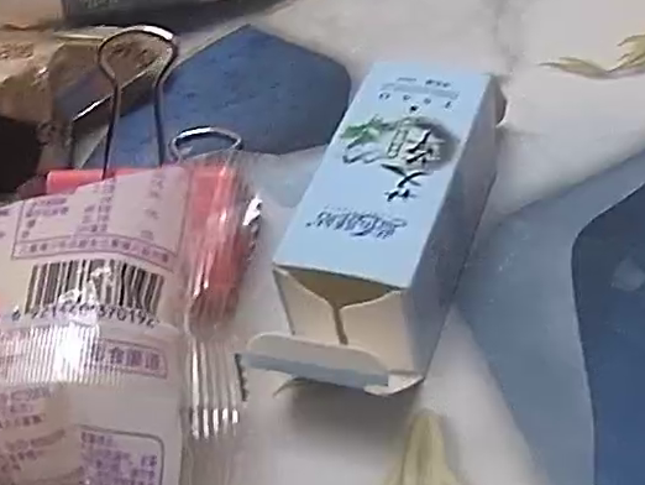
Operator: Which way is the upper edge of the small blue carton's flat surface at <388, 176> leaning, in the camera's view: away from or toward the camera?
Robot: Away.
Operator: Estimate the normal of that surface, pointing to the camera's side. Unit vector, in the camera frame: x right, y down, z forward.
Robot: [-0.14, -0.66, -0.74]
